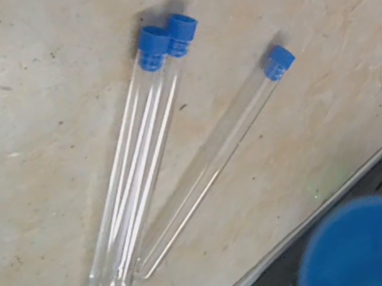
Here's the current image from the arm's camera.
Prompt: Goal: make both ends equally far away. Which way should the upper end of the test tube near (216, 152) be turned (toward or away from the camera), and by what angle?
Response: Turn it toward the camera by 1°.

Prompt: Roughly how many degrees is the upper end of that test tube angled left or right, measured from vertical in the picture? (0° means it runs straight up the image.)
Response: Right by 33°.

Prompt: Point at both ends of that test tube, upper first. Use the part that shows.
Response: (285, 47) and (138, 272)

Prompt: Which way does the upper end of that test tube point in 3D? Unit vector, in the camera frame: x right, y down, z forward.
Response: x=0.58, y=-0.82, z=0.01

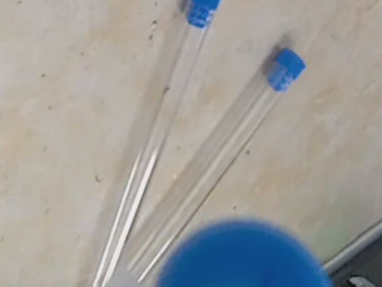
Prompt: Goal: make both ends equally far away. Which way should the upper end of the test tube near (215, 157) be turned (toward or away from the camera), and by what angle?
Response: Turn it toward the camera by 8°.

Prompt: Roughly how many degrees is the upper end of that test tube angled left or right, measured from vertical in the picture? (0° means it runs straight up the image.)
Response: Right by 35°.

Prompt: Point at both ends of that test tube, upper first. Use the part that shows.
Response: (292, 49) and (133, 272)

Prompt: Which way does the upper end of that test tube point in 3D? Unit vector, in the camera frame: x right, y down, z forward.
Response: x=0.63, y=-0.77, z=0.12

